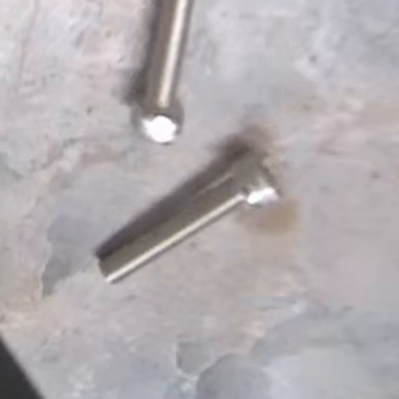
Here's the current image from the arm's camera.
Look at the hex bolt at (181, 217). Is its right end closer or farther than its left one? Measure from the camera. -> closer
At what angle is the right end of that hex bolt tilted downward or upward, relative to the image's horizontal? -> 32° up
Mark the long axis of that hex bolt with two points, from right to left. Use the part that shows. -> (266, 163) and (99, 269)
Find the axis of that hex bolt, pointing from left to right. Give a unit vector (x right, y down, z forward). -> [0.83, -0.54, -0.13]
